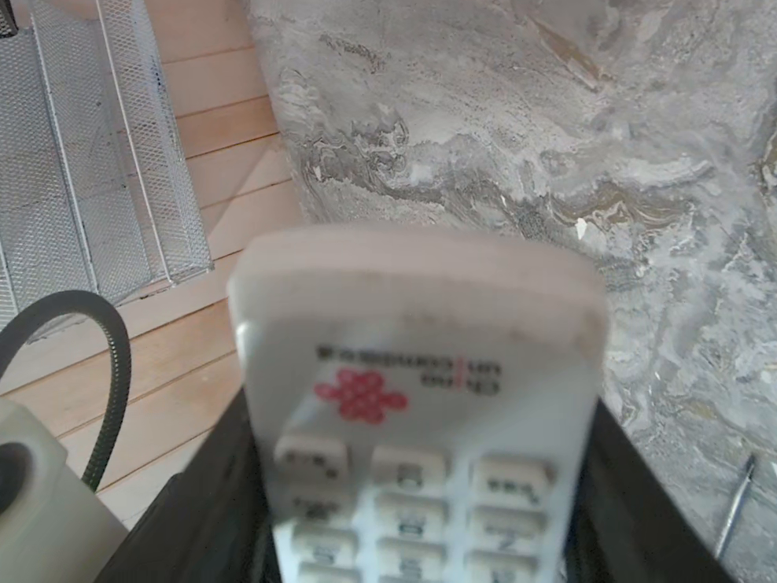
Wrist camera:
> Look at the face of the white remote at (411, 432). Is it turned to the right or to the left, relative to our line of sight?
Left
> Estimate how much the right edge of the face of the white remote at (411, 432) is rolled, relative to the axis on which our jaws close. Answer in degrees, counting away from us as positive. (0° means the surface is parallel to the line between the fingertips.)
-8
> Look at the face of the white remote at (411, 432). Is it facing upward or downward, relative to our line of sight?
Down
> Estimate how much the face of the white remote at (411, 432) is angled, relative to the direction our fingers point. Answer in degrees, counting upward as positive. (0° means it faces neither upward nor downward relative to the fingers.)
7
